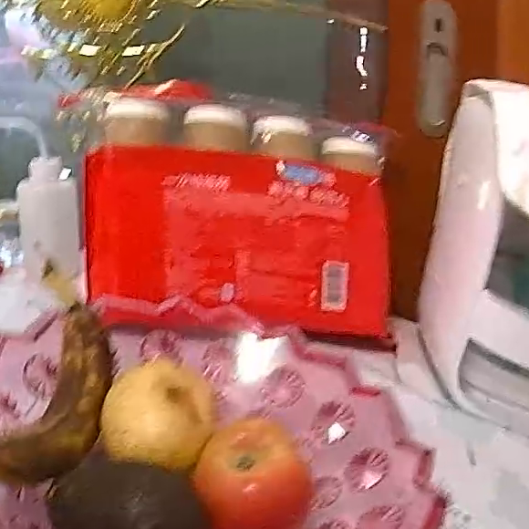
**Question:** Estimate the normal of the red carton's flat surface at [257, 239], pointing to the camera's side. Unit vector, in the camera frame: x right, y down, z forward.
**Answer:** (0.29, 0.02, -0.96)

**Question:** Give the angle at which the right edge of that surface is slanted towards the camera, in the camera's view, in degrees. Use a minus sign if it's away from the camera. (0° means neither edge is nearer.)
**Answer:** -16

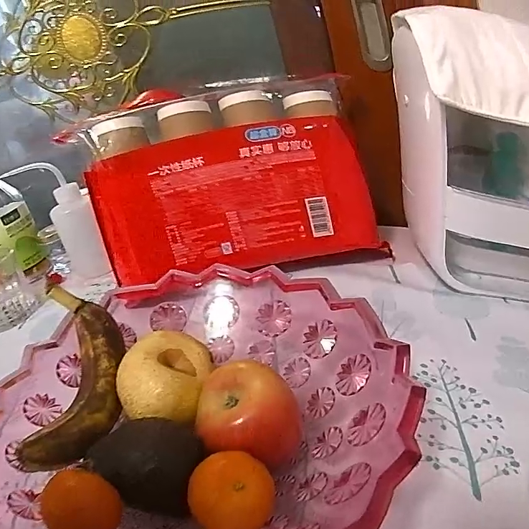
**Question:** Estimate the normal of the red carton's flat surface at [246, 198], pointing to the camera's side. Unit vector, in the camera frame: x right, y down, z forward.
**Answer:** (0.17, 0.08, -0.98)

